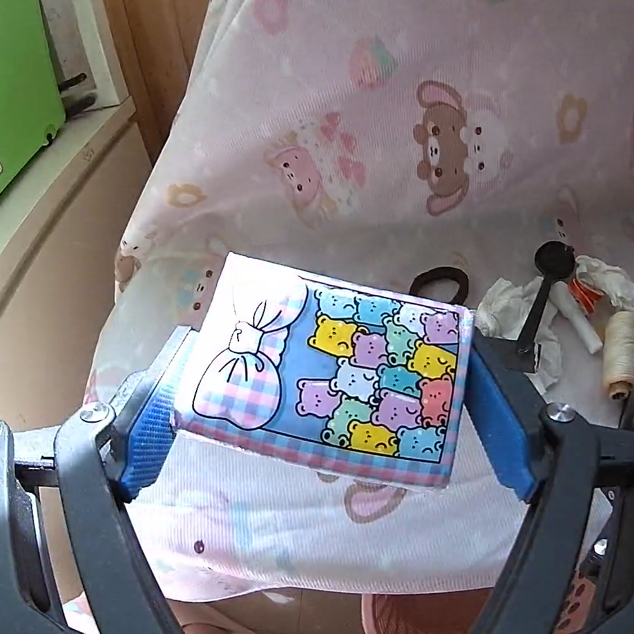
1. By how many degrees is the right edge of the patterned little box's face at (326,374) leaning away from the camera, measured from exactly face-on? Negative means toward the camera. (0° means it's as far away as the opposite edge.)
4
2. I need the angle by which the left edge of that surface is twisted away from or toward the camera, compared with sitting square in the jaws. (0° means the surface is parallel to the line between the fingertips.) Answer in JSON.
{"direction": "toward", "degrees": 3}
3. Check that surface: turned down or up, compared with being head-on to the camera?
up
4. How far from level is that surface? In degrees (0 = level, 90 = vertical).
18 degrees
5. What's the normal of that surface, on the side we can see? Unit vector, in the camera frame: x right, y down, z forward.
(0.06, -0.32, -0.95)
